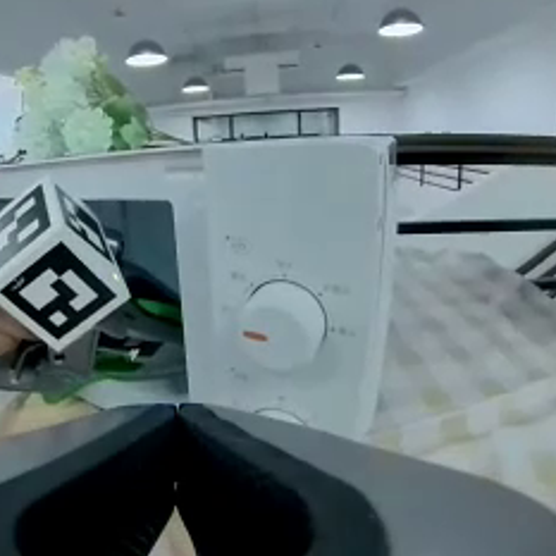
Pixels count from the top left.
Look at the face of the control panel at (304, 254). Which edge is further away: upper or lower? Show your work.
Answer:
Normal (right, down, forward): [-0.30, 0.37, -0.88]
Result: Lower
